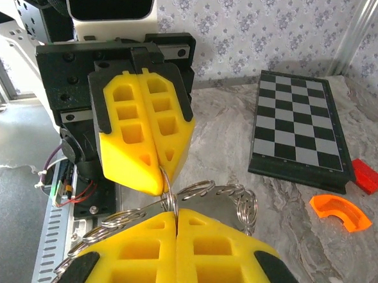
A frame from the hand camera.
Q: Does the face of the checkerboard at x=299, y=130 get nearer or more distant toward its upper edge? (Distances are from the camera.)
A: more distant
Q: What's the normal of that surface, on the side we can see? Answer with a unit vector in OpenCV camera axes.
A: x=0.05, y=-0.71, z=-0.70
